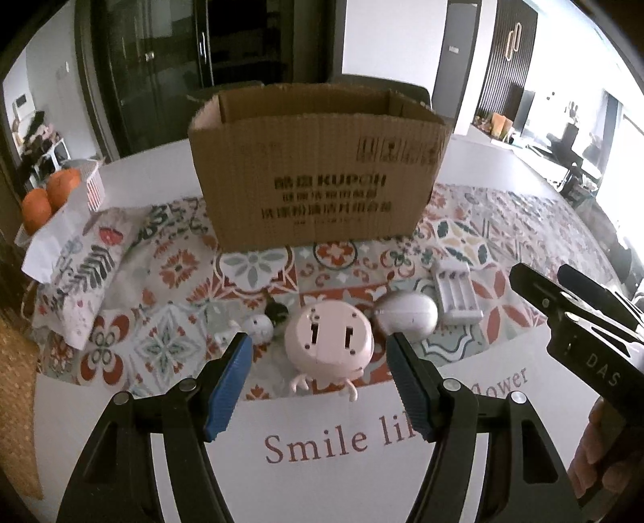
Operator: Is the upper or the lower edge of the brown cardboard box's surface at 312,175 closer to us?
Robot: upper
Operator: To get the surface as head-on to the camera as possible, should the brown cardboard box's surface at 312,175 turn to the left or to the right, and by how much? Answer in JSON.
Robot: {"turn": "left", "degrees": 9}
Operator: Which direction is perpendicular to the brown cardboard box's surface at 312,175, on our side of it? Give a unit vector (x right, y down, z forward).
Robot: (0.16, 0.79, -0.59)
